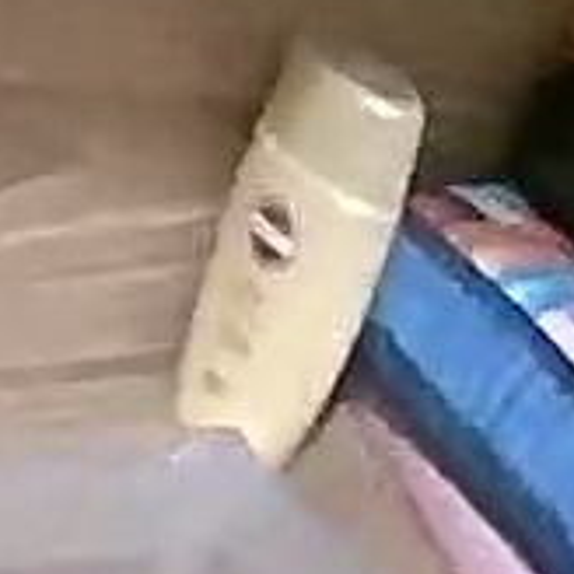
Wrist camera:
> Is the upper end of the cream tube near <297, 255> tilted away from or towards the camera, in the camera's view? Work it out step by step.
Ends: upper <359, 55>; lower <228, 453>
Axis, lower to upper (right, down, forward): (0.32, -0.86, -0.41)
Result: towards
